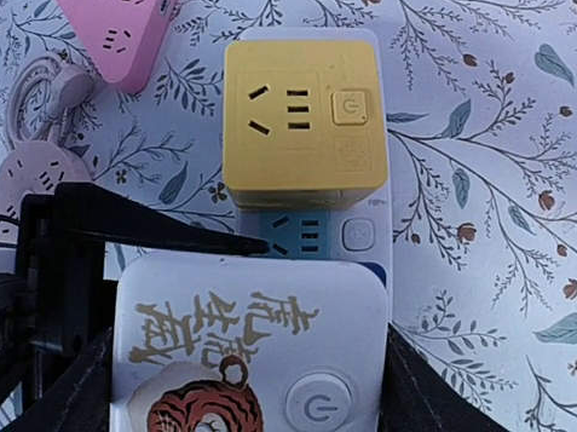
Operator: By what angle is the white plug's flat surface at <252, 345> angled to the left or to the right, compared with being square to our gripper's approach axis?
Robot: 2 degrees to the left
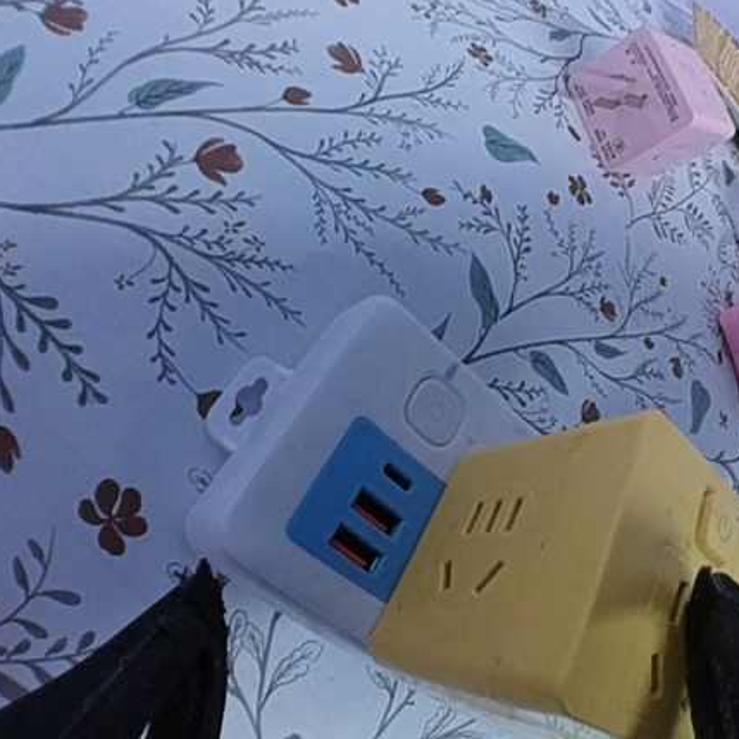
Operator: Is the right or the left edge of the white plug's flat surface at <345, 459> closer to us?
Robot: The left edge
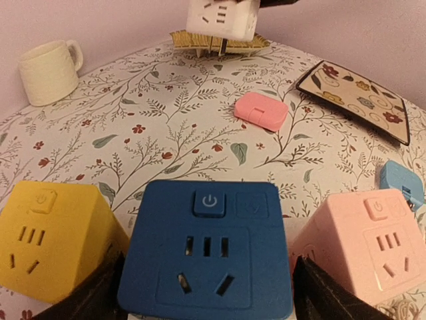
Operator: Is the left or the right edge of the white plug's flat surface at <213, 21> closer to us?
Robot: The right edge
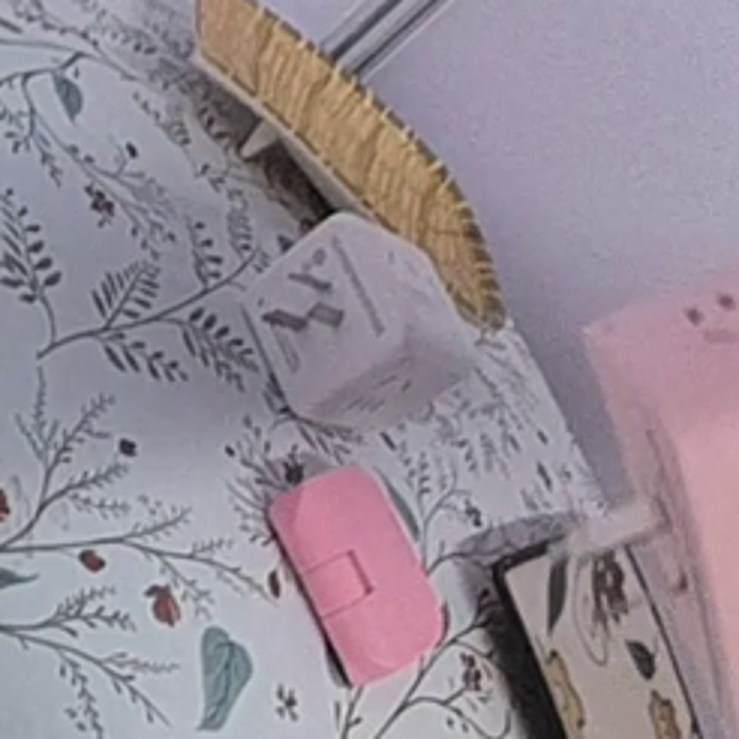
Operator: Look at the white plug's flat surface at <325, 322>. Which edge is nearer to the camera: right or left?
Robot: The right edge
